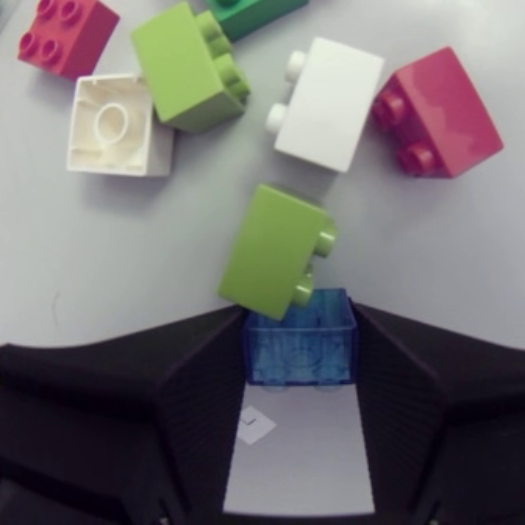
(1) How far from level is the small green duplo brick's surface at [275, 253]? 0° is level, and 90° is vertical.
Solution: 1 degree
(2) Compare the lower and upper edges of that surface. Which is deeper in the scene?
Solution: the lower edge
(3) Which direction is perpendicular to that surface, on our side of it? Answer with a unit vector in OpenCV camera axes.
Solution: x=-0.14, y=0.23, z=-0.96
